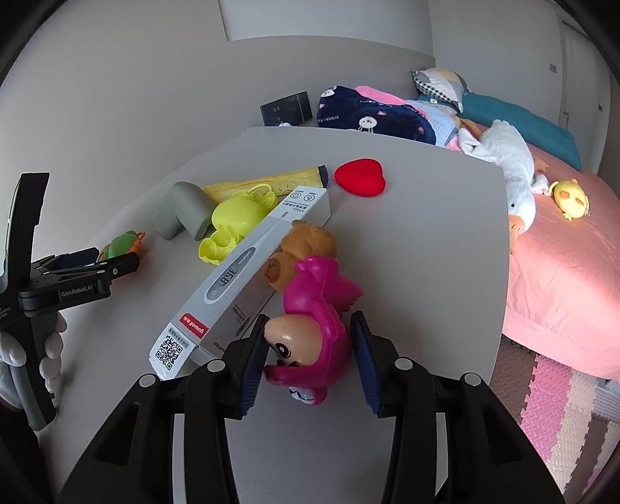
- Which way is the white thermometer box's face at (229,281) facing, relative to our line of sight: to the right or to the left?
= Left
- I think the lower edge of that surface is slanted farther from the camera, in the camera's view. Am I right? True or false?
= False
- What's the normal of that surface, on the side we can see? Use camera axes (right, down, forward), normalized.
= [-0.14, -0.69, -0.71]
